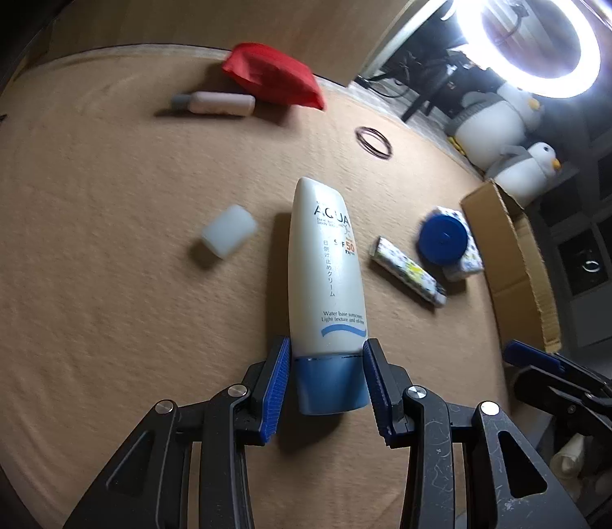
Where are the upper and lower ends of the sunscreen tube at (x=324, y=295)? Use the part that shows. (x=317, y=176) and (x=331, y=414)
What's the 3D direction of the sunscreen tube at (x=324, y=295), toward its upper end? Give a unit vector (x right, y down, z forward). x=-0.03, y=-0.91, z=0.41
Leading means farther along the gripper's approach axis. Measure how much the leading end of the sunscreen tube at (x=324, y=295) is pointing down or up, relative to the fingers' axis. up by 53 deg
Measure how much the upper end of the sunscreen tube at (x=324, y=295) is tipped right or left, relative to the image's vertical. left by 3 deg
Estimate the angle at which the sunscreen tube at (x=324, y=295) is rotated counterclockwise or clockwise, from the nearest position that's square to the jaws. counterclockwise by 4 deg
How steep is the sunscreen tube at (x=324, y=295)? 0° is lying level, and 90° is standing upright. 0 deg
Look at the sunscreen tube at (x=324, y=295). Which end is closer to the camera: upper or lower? lower
